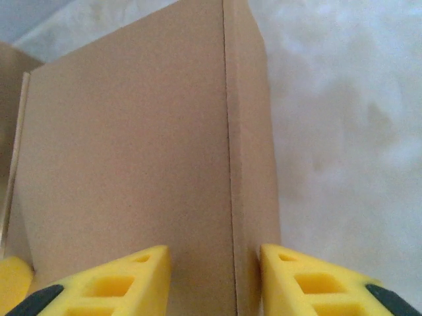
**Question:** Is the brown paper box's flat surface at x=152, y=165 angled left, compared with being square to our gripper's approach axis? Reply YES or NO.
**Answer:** YES

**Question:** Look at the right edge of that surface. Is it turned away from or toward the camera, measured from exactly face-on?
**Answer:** toward the camera

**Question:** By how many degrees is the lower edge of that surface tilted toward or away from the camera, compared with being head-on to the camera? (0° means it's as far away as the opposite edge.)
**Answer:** toward the camera by 12 degrees

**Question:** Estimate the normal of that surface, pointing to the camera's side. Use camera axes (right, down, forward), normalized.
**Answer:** [-0.45, -0.19, -0.87]

